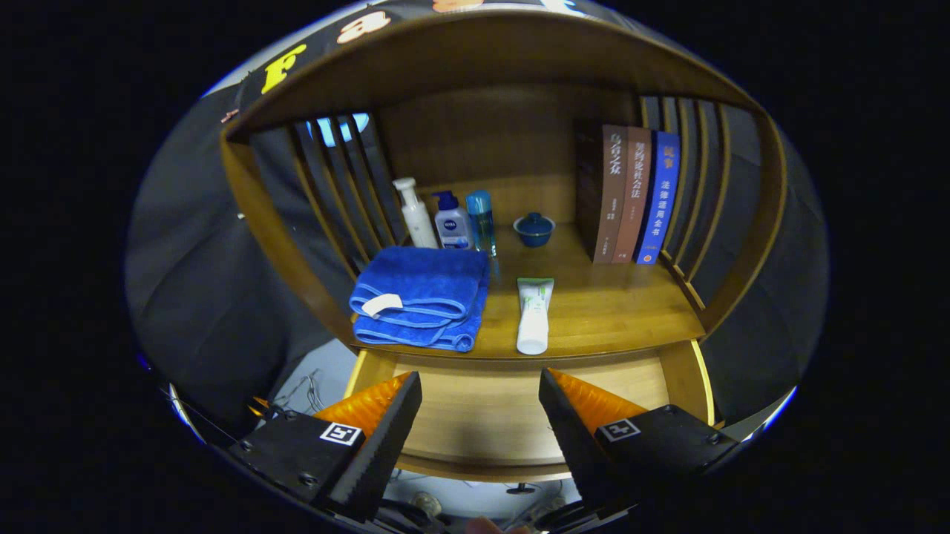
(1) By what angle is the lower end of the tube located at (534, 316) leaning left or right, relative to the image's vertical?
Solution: left by 4 degrees
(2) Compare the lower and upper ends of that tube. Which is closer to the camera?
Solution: lower
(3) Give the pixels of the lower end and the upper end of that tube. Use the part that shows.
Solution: (530, 355) and (536, 278)
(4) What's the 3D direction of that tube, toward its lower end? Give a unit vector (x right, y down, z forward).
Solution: x=-0.22, y=0.58, z=-0.78
